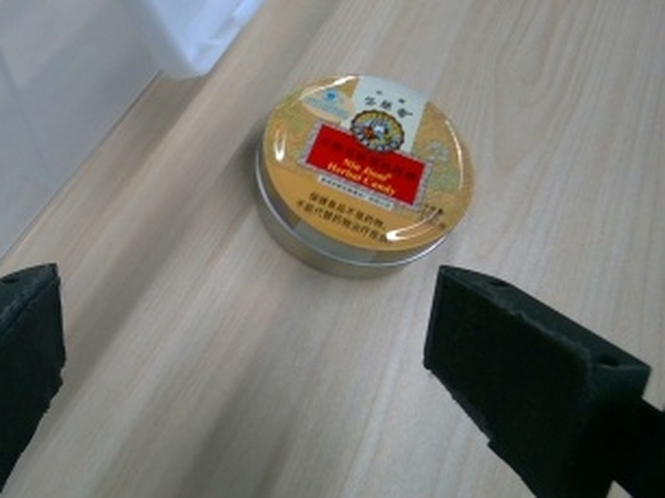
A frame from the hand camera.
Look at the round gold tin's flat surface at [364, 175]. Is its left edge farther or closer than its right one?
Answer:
closer
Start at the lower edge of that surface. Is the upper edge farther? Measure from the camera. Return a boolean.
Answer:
true
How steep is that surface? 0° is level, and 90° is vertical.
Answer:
0 deg
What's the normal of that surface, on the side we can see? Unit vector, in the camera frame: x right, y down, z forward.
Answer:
(0.29, -0.43, -0.85)
